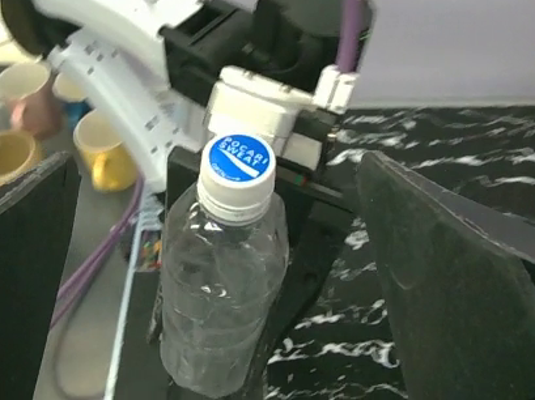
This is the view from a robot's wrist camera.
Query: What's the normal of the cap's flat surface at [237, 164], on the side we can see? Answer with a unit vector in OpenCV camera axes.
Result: [0.16, -0.52, -0.84]
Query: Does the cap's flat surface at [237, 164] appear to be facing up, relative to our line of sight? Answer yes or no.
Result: Yes
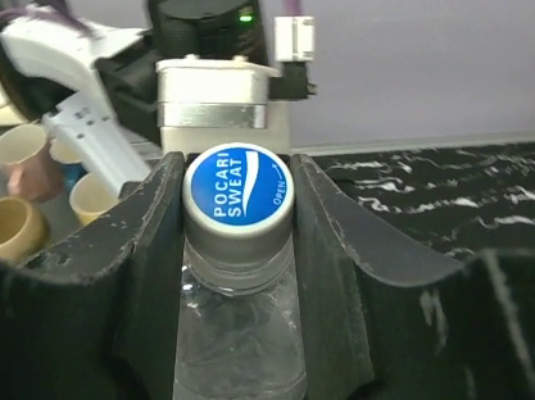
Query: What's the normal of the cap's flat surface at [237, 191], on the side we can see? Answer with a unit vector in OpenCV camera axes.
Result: [0.00, -0.54, -0.84]
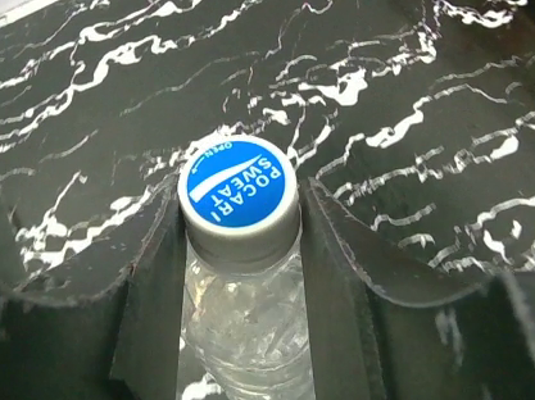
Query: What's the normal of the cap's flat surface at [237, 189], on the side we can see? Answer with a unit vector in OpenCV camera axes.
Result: [-0.10, -0.41, -0.91]
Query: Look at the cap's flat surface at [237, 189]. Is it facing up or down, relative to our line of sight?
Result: Up
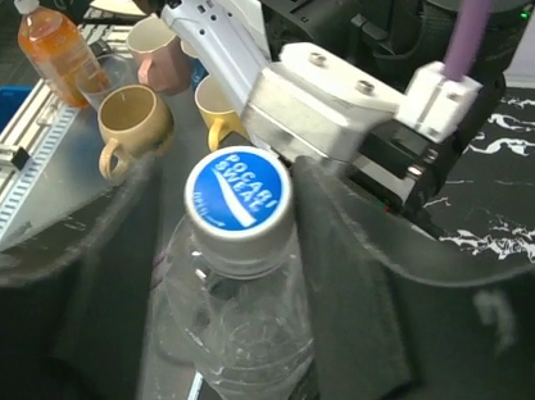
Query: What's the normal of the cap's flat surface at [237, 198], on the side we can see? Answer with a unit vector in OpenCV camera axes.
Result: [0.01, -0.43, -0.90]
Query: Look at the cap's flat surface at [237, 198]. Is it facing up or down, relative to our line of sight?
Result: Up
